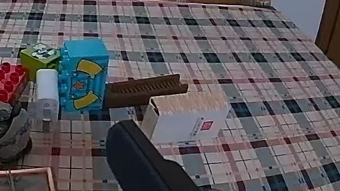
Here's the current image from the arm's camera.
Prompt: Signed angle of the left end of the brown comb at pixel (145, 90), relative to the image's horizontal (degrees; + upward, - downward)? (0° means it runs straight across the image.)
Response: -13

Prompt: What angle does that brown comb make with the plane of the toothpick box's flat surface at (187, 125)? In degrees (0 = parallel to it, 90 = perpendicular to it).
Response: 11 degrees

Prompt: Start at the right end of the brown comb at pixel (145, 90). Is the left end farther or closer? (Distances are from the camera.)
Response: closer

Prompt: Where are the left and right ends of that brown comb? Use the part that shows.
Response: (102, 99) and (187, 80)

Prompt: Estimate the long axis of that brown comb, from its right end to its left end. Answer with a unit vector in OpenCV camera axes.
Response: x=-0.83, y=0.18, z=-0.53

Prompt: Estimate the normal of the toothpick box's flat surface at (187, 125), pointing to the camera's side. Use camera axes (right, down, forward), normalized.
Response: x=0.35, y=0.64, z=-0.69

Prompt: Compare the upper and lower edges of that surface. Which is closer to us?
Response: upper

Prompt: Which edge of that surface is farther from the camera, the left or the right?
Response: right

